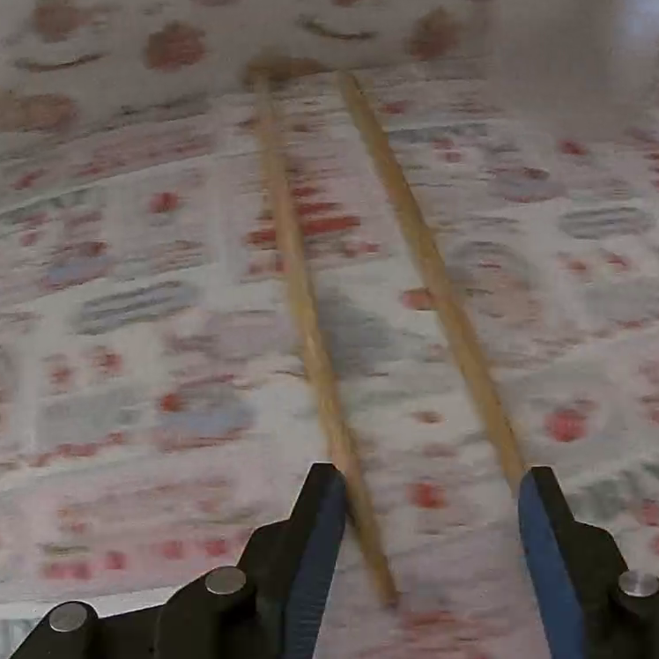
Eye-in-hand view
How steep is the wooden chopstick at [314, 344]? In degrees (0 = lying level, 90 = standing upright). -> 0 degrees.
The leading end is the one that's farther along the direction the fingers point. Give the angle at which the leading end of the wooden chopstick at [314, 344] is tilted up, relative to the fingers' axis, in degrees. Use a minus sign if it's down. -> 41
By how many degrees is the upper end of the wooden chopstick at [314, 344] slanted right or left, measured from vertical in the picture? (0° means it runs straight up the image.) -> Left by 14 degrees.
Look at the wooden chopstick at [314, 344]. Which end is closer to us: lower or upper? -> The lower end.
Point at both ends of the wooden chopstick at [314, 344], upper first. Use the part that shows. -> [257, 77] and [391, 606]
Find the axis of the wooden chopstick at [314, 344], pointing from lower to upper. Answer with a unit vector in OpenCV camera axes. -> [-0.22, -0.78, 0.58]
